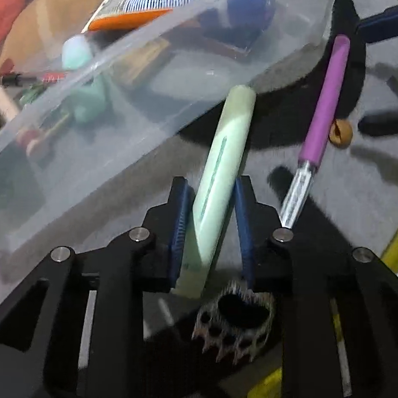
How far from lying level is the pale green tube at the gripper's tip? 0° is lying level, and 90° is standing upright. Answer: 2 degrees
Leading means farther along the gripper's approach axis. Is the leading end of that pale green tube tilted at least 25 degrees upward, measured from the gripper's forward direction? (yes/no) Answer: Yes
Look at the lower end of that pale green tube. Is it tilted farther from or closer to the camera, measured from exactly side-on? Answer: Closer
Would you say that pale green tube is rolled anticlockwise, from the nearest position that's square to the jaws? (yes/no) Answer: No
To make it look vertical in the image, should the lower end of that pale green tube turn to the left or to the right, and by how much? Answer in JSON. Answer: {"turn": "right", "degrees": 15}
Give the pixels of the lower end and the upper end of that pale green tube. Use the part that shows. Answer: x=187, y=298 and x=244, y=84
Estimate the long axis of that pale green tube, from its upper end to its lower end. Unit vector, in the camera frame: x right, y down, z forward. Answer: x=-0.27, y=0.96, z=-0.12
